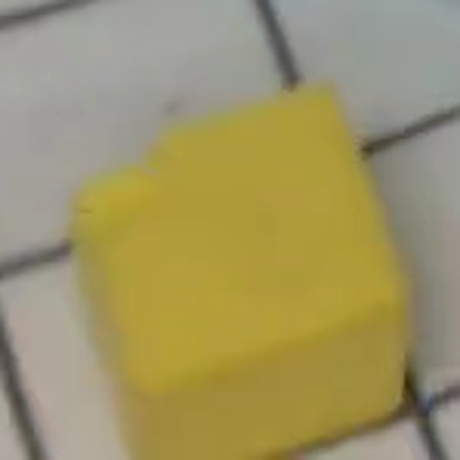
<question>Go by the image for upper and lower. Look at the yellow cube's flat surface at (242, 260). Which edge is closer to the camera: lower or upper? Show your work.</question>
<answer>Normal (right, down, forward): (0.00, -0.48, -0.88)
Result: lower</answer>
